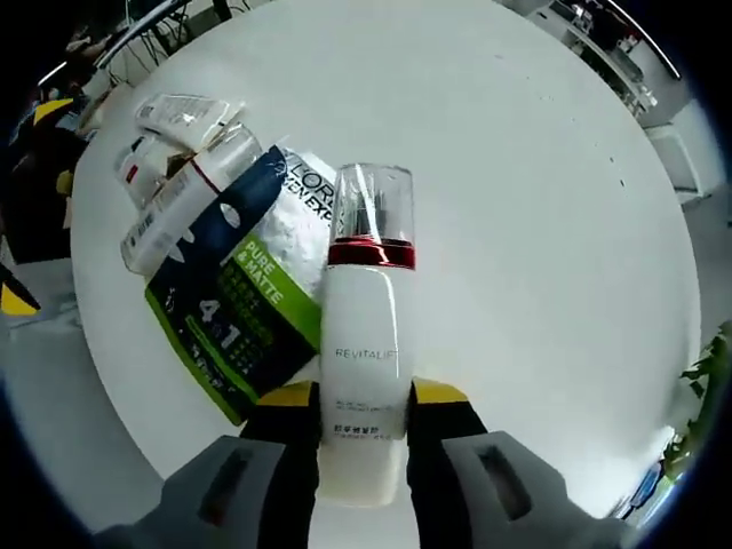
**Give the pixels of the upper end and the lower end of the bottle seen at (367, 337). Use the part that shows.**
(374, 164) and (358, 506)

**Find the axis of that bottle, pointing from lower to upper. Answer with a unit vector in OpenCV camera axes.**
(0.04, -0.99, 0.17)

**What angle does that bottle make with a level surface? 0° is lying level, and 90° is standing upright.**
1°

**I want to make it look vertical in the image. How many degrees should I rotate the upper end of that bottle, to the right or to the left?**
turn it to the left by 3°

